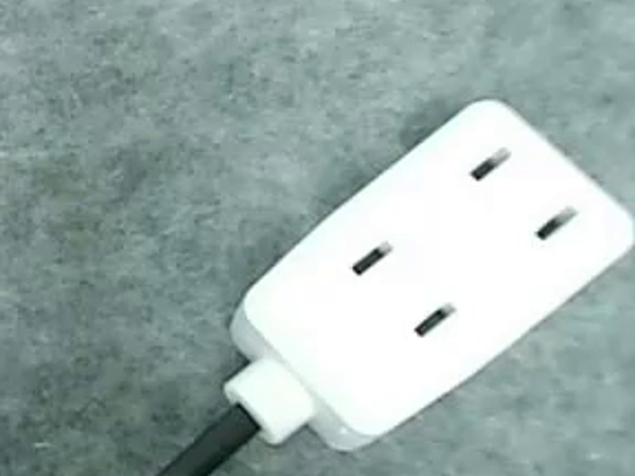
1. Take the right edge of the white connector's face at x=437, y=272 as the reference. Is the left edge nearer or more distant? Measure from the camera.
Nearer
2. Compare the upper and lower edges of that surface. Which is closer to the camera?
The lower edge
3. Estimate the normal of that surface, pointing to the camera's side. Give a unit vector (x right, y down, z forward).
[0.15, -0.36, -0.92]
